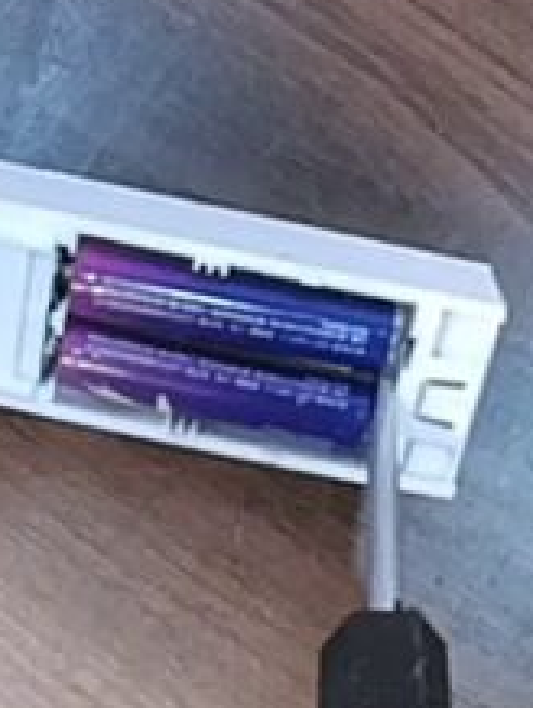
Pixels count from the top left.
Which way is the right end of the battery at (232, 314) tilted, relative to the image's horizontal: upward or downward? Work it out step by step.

Ends: right (396, 348); left (68, 278)
Result: Downward.

